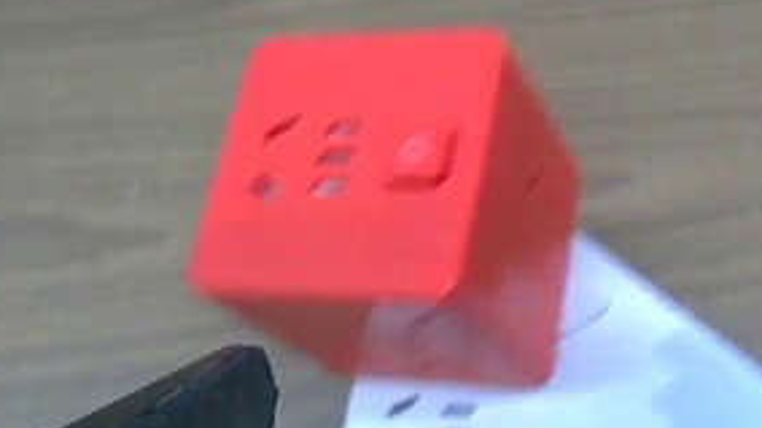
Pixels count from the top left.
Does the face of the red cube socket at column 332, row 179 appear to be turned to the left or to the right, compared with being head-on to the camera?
To the left.
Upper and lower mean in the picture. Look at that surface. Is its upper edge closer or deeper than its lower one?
Deeper.
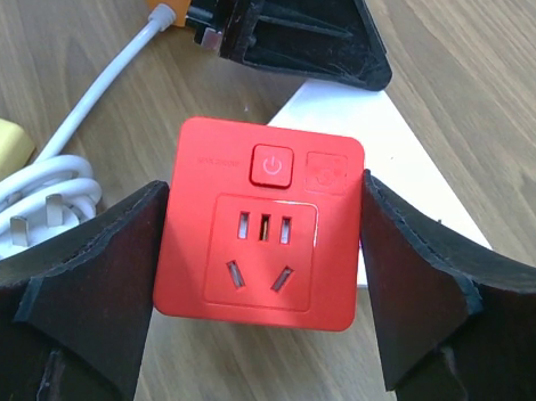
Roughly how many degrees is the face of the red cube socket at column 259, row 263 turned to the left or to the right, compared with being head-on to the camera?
To the right by 4°.
